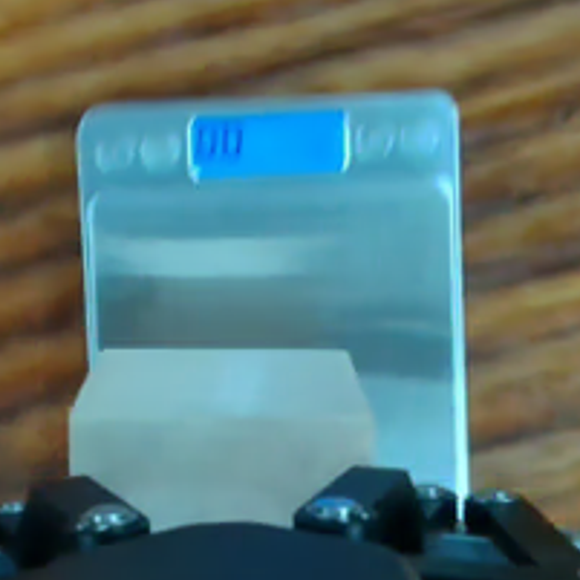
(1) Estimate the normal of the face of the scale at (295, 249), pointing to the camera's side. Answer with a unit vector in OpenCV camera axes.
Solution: [0.05, 0.18, -0.98]
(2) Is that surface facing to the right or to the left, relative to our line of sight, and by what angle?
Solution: 3° right.
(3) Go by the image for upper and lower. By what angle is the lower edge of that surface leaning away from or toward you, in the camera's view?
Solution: 8° away.
